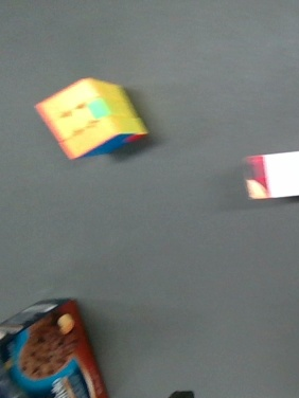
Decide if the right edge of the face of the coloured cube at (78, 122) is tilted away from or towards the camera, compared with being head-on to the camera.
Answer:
Towards.
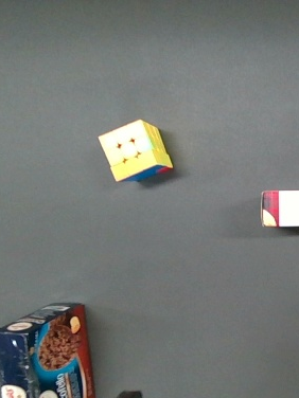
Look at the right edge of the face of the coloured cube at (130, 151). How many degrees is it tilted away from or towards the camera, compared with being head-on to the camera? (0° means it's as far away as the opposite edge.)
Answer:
Towards by 25°.
